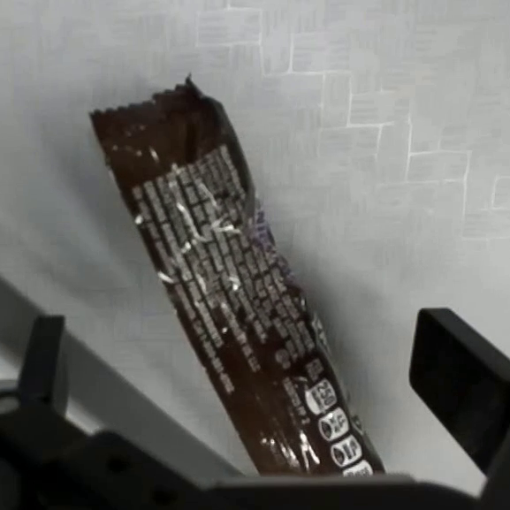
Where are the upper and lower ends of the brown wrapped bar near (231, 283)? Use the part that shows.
(145, 85) and (323, 495)

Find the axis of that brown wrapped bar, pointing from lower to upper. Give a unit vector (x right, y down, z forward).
x=-0.35, y=-0.87, z=-0.35

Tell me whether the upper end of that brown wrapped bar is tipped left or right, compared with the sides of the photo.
left

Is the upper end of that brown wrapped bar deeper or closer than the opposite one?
closer

